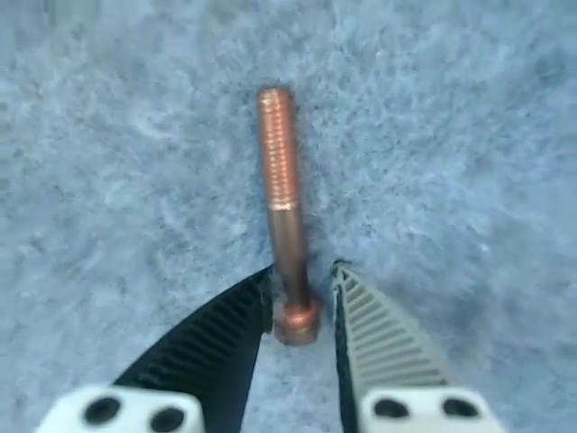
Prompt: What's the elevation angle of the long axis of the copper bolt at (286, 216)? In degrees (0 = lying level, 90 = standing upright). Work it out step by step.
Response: Ends: upper (270, 88); lower (302, 344)
Axis, lower to upper (right, down, forward): (-0.11, -0.92, -0.36)
Up: (-0.03, 0.46, -0.89)
Result: 6°.

